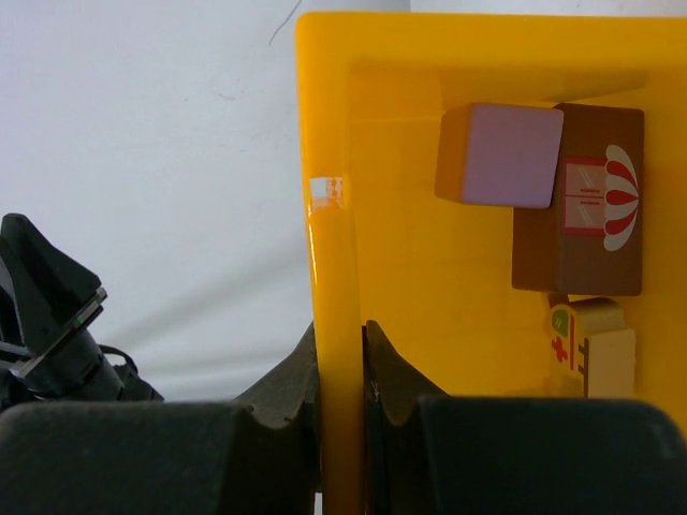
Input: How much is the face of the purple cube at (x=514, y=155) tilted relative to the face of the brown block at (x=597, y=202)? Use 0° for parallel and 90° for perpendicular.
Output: 7 degrees.
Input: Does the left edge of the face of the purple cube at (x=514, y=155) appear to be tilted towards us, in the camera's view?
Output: Yes.
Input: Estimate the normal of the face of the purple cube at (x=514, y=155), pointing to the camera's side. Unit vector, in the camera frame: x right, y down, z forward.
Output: x=0.09, y=0.27, z=-0.96
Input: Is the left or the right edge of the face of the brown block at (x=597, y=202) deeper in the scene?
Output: The right edge.
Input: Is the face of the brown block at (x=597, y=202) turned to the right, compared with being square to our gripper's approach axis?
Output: Yes.
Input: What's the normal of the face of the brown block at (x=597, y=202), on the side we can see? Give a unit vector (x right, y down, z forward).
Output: x=0.14, y=0.17, z=-0.98
